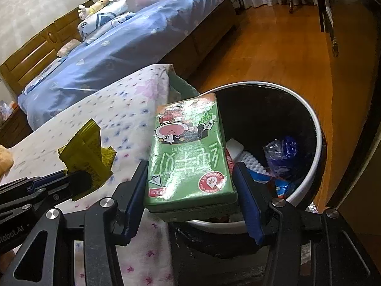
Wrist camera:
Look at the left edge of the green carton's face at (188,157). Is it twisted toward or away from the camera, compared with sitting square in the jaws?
away
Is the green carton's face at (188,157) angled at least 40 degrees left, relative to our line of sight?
no
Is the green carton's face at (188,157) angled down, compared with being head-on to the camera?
no
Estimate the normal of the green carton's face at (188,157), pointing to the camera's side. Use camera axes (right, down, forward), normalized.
(-0.27, -0.61, -0.74)
